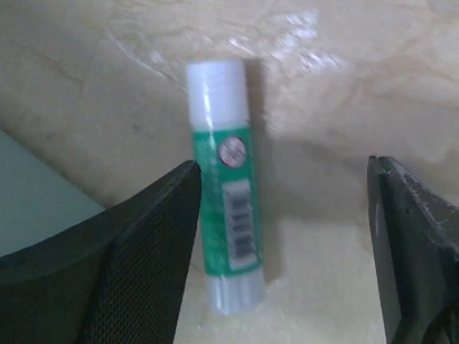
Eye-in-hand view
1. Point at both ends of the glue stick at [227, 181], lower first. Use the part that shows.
[241, 311] and [214, 62]
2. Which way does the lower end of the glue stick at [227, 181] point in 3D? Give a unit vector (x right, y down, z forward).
x=0.12, y=0.98, z=0.15
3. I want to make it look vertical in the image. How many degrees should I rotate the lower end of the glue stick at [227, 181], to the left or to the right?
turn it 6 degrees left
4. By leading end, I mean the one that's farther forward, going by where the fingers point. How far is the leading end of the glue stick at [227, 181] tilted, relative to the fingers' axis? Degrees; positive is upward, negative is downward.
41
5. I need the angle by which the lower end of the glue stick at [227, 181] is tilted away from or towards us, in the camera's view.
10 degrees away
